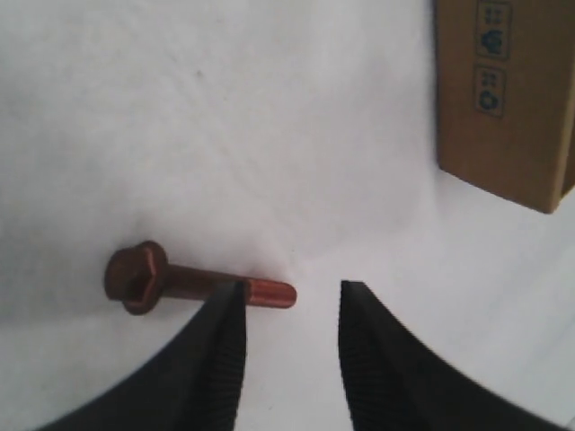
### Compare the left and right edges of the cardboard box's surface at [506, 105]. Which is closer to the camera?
Right.

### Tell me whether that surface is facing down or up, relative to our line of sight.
Down.

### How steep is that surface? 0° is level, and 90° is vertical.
88 degrees.

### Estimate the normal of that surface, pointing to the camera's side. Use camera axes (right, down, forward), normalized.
[-0.79, 0.48, -0.38]

